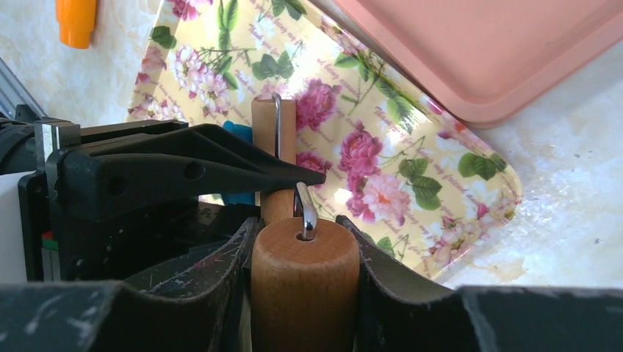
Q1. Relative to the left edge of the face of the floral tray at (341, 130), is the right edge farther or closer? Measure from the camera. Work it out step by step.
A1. Normal (right, down, forward): (-0.48, 0.21, -0.85)
Result: Closer

